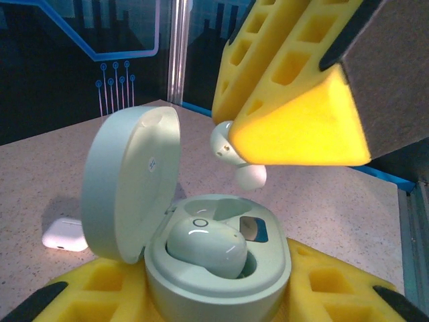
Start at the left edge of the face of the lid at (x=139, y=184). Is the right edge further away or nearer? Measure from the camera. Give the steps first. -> Normal (right, down, forward): x=1.00, y=0.08, z=-0.05
Result: further away
